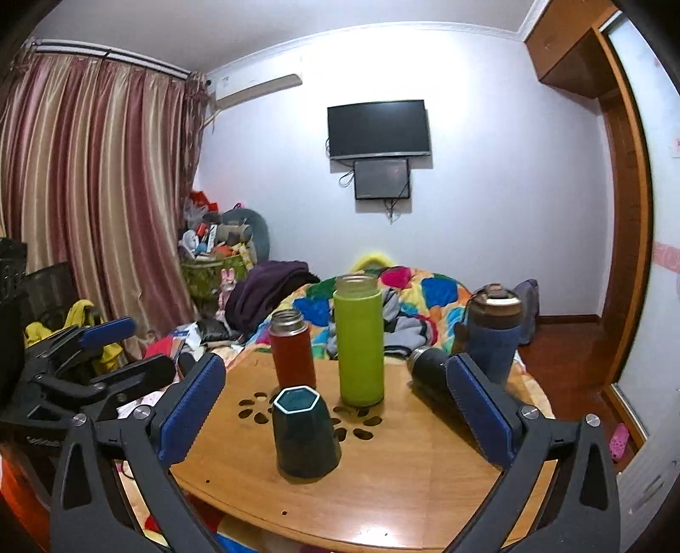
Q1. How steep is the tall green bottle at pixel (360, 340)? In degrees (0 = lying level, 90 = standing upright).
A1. 88 deg

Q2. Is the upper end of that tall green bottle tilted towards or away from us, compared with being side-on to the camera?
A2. Towards

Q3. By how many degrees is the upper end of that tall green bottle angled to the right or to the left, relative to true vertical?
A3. 0 deg

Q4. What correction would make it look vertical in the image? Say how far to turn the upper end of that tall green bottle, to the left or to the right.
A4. Turn it right by 3 deg

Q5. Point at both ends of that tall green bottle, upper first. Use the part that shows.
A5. (356, 274) and (363, 406)

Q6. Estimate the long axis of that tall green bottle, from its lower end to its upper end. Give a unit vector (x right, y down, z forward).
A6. x=-0.08, y=-0.98, z=-0.19

